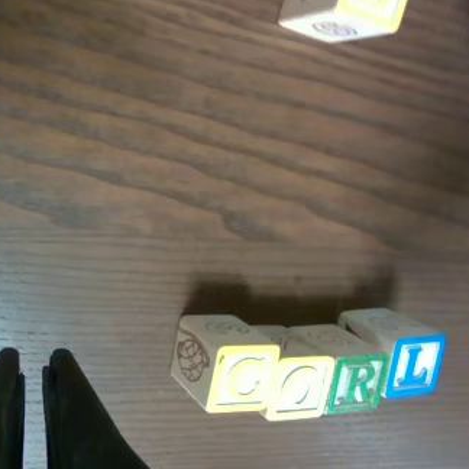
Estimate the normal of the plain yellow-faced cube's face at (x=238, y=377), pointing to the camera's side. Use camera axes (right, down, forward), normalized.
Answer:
(0.59, 0.24, -0.77)
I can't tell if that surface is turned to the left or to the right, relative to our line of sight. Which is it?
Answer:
to the right
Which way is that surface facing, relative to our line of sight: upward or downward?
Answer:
downward
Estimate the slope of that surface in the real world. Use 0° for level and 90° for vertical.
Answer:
0°
